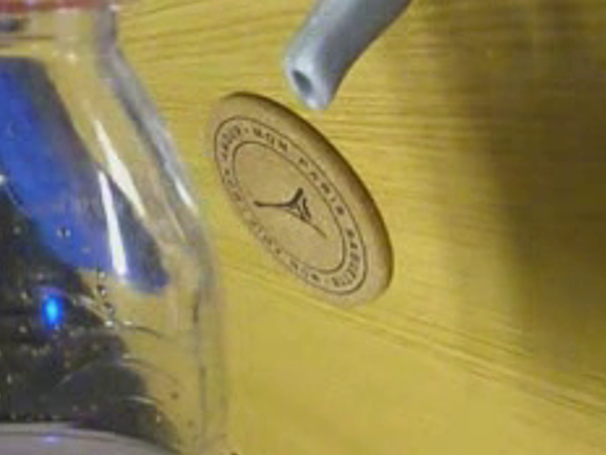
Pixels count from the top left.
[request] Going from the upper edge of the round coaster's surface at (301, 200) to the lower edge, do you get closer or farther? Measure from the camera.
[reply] farther
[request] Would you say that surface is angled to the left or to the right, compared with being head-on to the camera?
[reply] to the left
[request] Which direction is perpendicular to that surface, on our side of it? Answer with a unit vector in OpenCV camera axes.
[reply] [-0.71, 0.57, -0.42]
